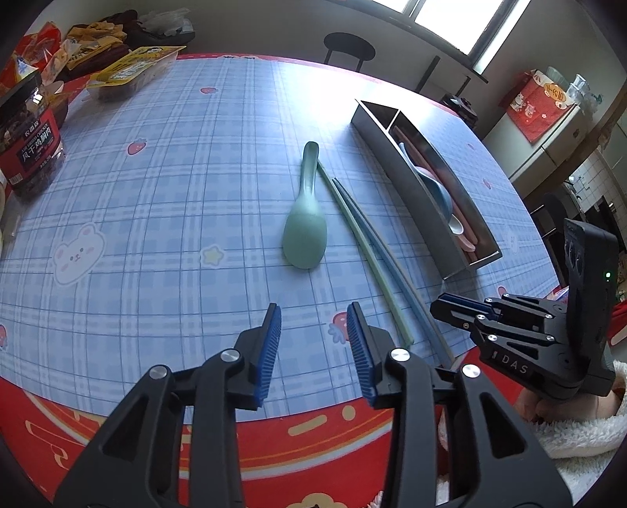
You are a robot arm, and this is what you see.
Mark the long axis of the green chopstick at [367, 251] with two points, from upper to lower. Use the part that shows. [317, 160] and [411, 345]
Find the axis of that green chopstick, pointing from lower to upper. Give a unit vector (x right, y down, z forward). x=-0.37, y=-0.86, z=0.35
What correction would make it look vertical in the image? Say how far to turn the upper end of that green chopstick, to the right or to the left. turn it 27° to the right
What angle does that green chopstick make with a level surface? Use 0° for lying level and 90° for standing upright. 1°
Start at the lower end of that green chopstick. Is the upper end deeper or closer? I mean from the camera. deeper
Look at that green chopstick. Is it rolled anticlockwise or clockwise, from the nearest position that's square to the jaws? anticlockwise
